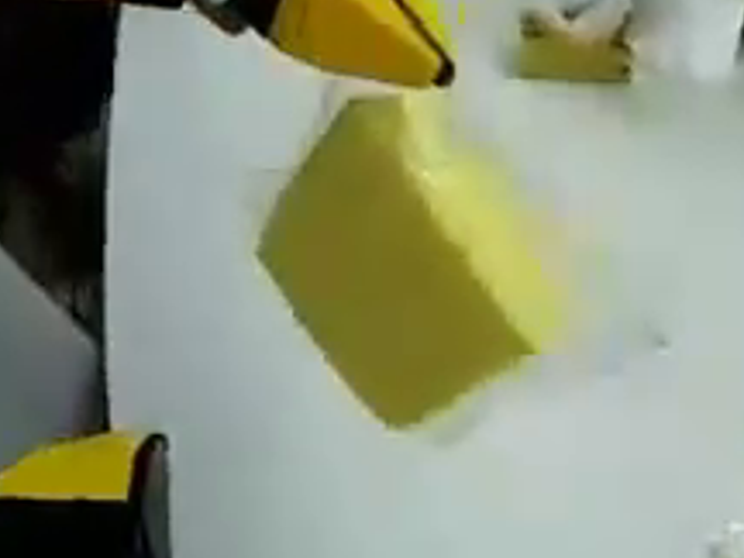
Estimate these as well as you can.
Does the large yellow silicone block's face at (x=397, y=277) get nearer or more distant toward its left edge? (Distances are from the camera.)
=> More distant.
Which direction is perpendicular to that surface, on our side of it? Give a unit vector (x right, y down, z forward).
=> [-0.66, 0.31, -0.68]
